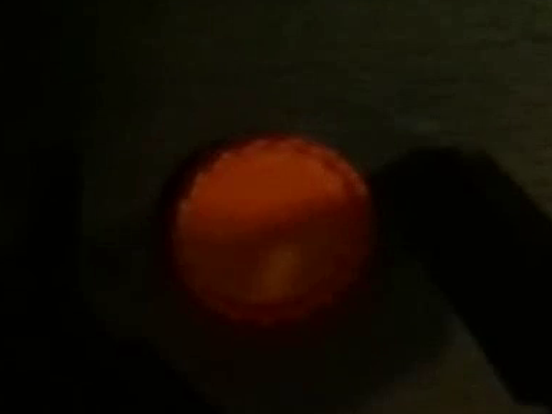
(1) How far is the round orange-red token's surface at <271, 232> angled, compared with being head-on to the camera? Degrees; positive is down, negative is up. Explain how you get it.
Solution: Normal (right, down, forward): [0.23, 0.33, -0.92]
Result: 21
